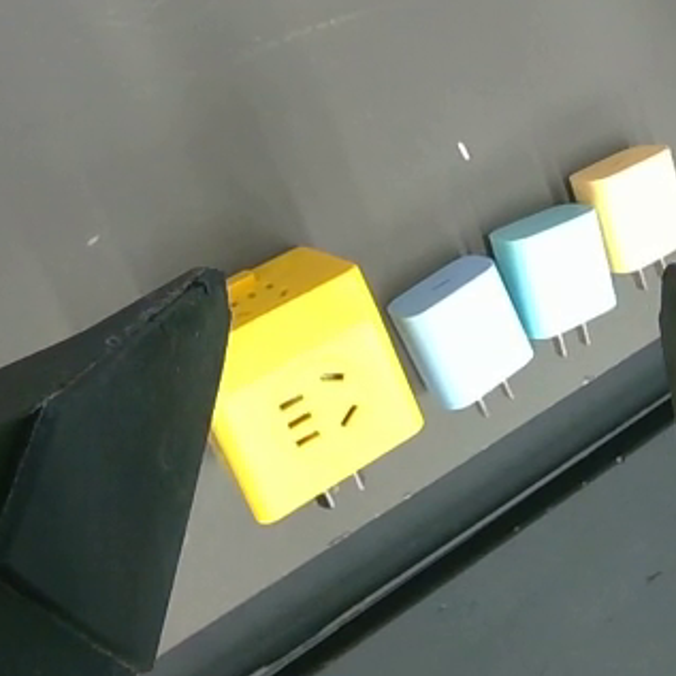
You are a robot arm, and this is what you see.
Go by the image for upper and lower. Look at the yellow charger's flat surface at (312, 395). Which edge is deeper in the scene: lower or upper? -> lower
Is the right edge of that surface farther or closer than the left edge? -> farther
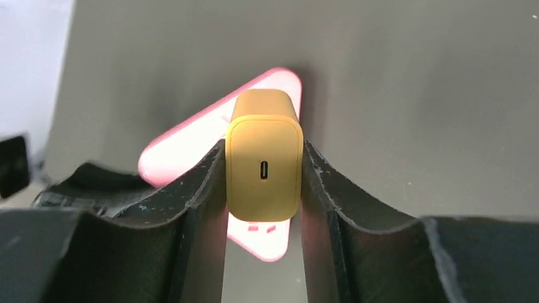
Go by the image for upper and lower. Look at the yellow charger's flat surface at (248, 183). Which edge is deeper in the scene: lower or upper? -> lower
